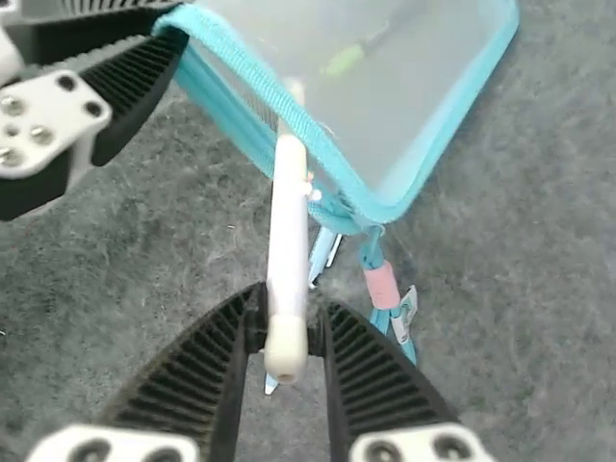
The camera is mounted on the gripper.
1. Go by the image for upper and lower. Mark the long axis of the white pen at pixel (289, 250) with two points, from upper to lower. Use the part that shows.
(291, 121) and (288, 383)
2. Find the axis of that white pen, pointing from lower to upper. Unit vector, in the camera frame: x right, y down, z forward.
[-0.02, -0.82, 0.58]
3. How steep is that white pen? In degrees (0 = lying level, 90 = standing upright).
34°
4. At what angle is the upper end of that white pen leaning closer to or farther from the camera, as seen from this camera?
farther from the camera by 36°
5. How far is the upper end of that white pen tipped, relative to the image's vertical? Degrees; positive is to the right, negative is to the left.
1
